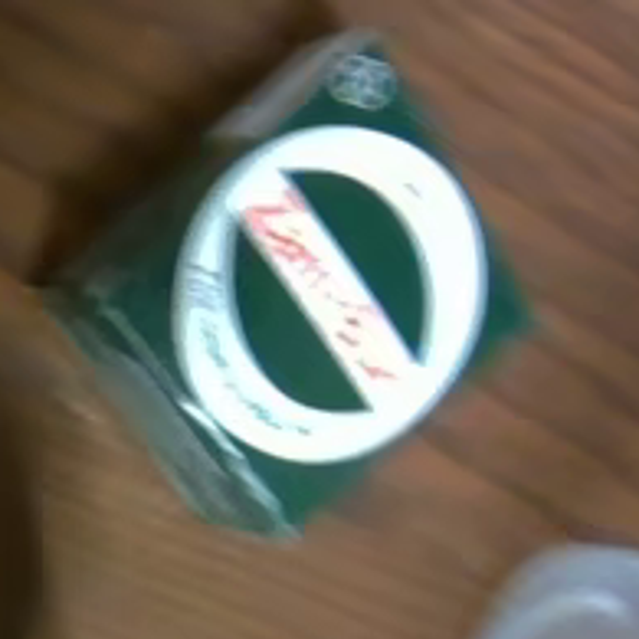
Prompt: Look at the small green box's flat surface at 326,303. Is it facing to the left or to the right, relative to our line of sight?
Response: Right.

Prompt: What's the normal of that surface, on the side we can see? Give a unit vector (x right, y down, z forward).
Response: x=0.59, y=-0.11, z=-0.80

